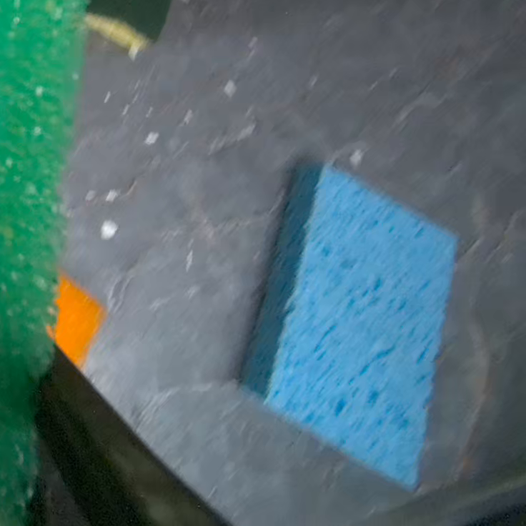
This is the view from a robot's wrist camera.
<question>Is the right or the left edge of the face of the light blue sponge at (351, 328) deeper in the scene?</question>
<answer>Right.</answer>
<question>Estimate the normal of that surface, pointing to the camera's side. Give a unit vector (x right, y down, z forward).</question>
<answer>(0.71, 0.03, -0.71)</answer>
